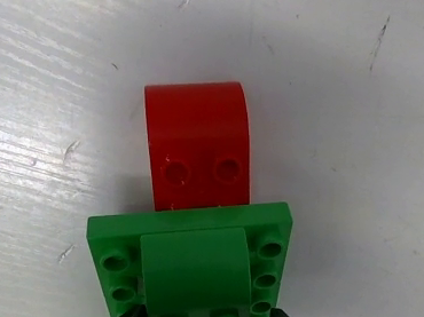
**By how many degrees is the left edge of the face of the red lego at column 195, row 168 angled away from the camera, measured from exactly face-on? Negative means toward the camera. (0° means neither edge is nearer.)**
0

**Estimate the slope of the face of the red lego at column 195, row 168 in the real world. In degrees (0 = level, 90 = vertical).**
5 deg.

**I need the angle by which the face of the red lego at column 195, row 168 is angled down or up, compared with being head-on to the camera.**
Down by 18 deg.

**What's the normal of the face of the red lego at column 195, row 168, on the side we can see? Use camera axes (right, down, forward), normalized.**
(0.04, 0.29, -0.96)

